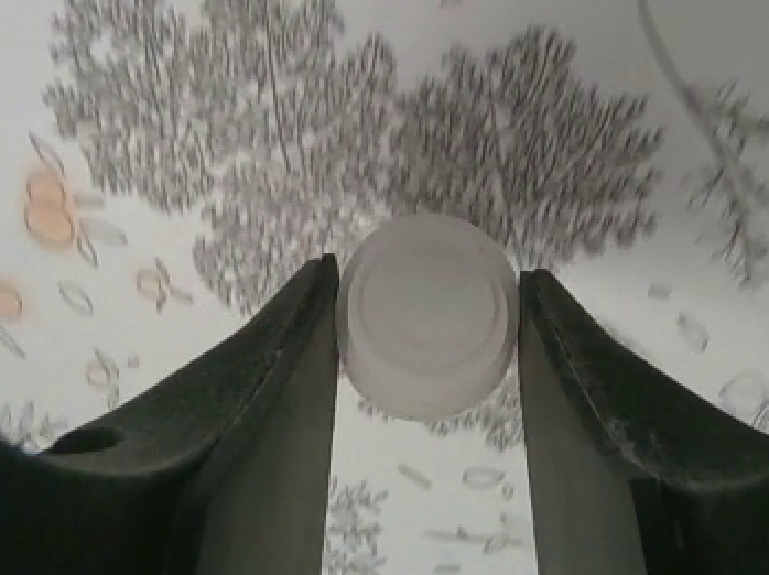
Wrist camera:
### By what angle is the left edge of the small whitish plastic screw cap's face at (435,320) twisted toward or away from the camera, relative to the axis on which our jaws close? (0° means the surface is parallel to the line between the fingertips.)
4° away

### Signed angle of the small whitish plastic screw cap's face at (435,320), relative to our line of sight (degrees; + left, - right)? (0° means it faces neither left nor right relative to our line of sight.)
4

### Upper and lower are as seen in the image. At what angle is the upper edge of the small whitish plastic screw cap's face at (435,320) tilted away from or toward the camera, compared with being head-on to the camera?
20° toward

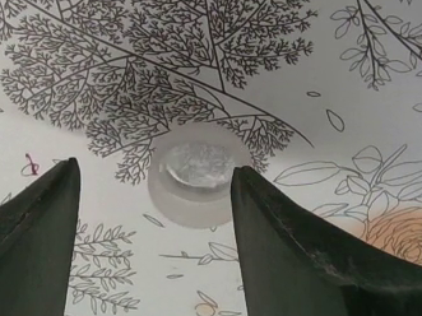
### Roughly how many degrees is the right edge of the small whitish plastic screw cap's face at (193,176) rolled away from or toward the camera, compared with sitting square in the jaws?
6° toward

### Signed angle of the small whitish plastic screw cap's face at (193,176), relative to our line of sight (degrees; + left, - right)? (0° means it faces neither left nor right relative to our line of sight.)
3

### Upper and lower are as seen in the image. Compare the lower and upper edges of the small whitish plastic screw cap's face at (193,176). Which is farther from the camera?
lower

